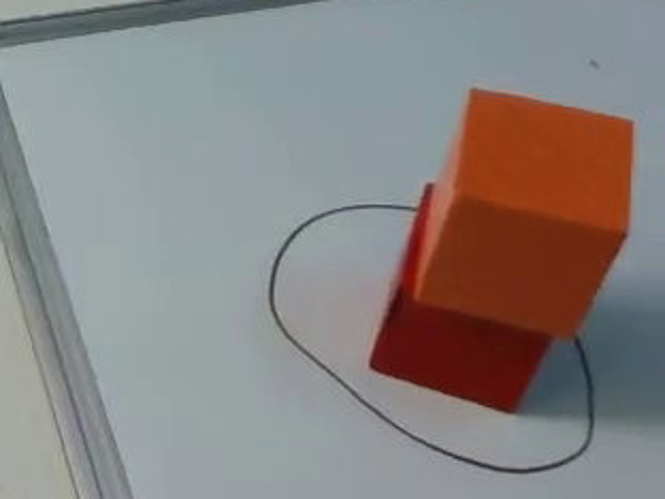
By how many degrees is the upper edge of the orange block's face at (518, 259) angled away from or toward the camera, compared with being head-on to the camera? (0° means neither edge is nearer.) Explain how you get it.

Normal (right, down, forward): (-0.19, 0.69, -0.70)
Result: 44 deg toward the camera

